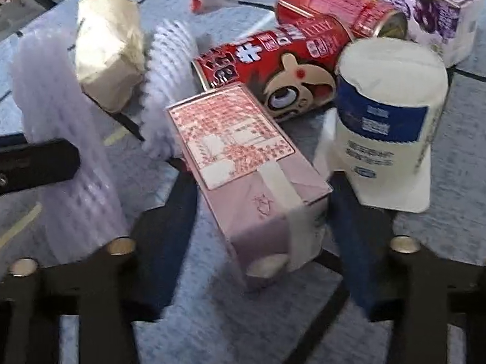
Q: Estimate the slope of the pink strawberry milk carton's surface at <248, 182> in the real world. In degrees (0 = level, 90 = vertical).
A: 1°
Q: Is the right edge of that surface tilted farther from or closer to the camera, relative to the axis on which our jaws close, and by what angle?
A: Closer by 7°
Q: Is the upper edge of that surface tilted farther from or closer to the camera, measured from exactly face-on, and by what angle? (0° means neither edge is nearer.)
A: Farther by 35°
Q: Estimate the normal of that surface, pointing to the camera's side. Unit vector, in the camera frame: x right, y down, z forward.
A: x=-0.16, y=-0.56, z=-0.81
